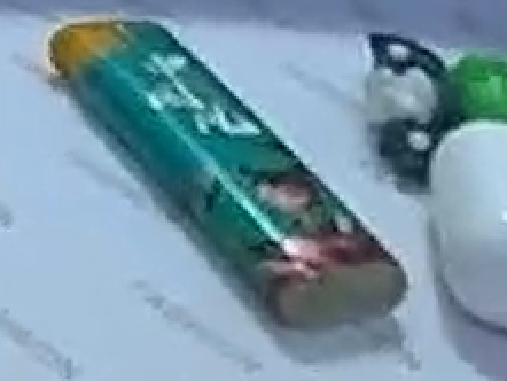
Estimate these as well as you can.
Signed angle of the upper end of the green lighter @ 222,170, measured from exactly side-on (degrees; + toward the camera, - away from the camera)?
-43
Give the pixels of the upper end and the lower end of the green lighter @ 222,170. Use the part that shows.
73,12 and 364,335
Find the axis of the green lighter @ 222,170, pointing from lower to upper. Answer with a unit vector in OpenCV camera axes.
[-0.50, -0.57, 0.65]
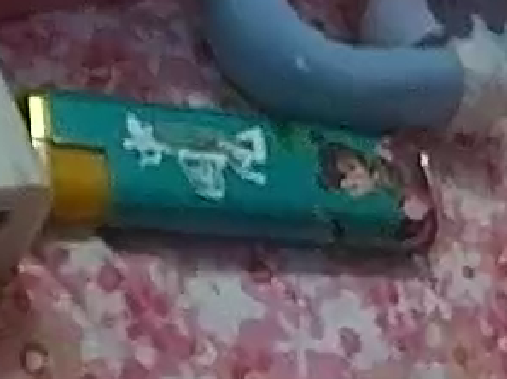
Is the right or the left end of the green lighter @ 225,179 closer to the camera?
Left
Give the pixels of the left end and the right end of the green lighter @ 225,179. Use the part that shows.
12,157 and 437,201
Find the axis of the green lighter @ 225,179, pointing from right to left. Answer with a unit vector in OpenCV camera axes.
[-0.88, -0.09, -0.46]
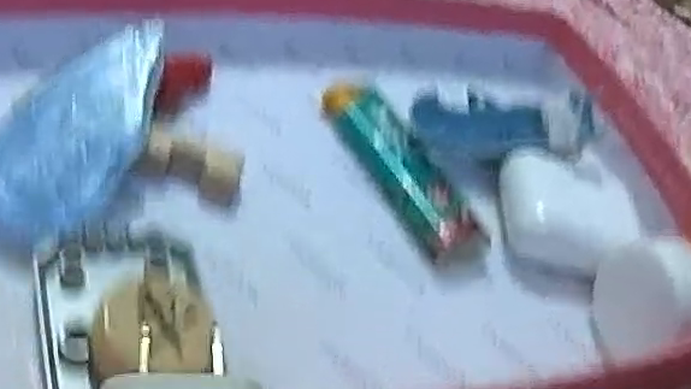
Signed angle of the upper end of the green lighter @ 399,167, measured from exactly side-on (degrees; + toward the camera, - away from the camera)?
-32
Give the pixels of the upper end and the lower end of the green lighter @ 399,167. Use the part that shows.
336,82 and 459,253
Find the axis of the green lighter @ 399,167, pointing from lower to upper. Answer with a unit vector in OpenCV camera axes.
[-0.46, -0.71, 0.54]
